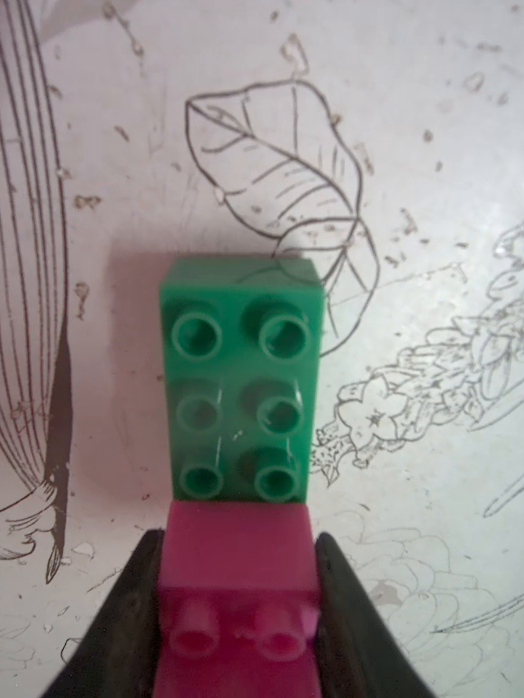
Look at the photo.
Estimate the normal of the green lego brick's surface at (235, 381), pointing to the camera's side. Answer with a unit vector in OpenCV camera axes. (0.03, 0.41, -0.91)
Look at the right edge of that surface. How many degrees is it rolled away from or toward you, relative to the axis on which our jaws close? 1 degree toward
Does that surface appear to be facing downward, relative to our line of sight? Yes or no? yes
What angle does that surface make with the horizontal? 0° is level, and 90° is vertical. 4 degrees
